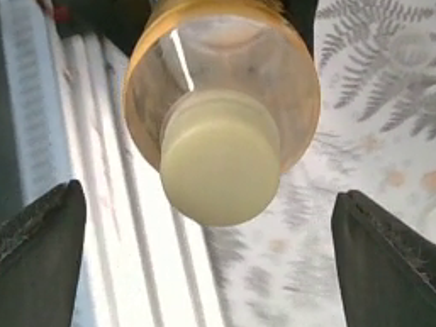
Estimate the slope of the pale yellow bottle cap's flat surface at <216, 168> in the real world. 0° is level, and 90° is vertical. 33 deg.
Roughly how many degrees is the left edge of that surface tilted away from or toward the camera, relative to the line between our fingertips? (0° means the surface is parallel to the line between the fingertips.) Away by 1 deg.
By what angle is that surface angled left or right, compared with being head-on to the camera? Left by 1 deg.
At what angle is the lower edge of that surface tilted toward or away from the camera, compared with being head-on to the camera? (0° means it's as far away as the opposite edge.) Away by 19 deg.
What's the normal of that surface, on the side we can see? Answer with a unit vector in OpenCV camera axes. x=-0.02, y=0.31, z=-0.95
